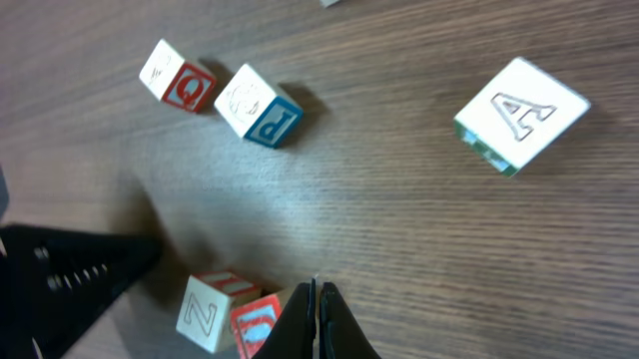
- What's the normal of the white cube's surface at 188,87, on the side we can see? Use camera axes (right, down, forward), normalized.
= [0.66, 0.63, -0.41]
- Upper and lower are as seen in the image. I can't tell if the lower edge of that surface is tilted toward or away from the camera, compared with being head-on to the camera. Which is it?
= away
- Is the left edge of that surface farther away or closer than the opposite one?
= closer
